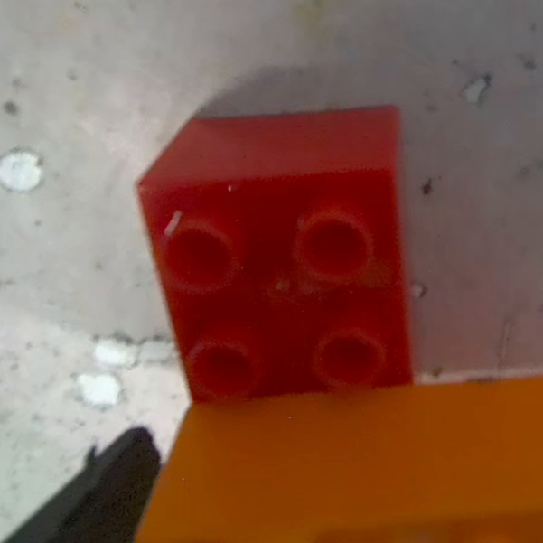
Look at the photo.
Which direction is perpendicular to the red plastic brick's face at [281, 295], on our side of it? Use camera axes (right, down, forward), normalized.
[-0.17, 0.56, -0.81]
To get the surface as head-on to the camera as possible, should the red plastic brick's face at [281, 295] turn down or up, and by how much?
Turn it 37° up.
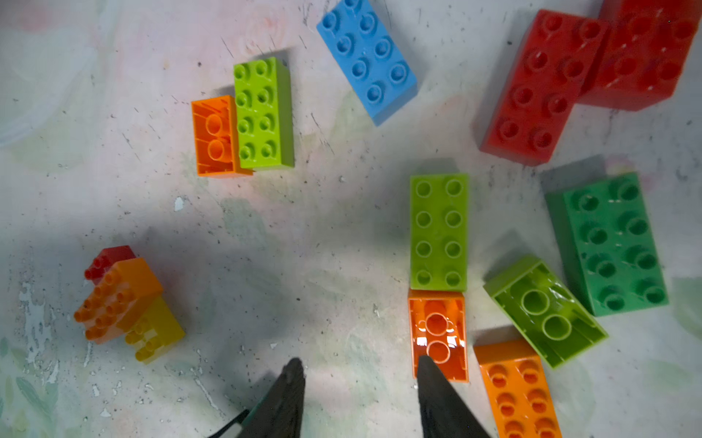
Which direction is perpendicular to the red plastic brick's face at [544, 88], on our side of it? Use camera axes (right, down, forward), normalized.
[-0.33, 0.03, -0.94]
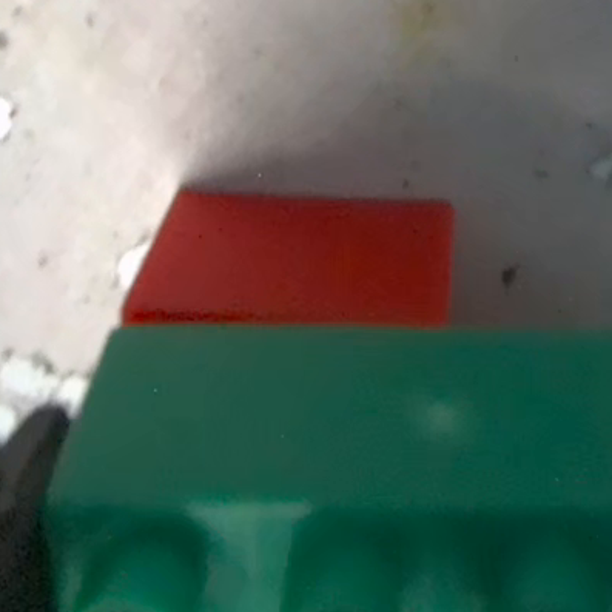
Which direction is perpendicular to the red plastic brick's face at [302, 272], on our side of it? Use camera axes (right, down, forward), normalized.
[0.07, -0.79, -0.61]
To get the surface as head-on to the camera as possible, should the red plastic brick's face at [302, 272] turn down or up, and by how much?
Turn it 54° down.
